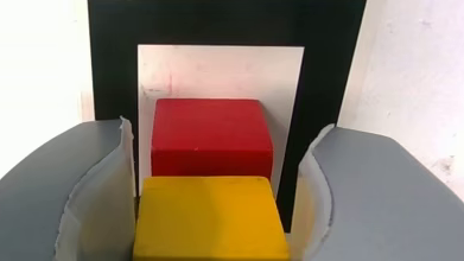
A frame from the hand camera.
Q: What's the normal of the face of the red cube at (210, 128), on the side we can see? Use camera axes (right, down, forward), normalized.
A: x=0.07, y=-0.88, z=-0.47
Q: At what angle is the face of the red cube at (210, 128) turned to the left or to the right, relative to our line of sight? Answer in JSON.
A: {"direction": "right", "degrees": 5}
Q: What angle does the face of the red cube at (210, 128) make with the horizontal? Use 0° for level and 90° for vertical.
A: 89°.
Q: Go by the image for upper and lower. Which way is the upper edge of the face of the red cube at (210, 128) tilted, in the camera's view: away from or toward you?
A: Away.
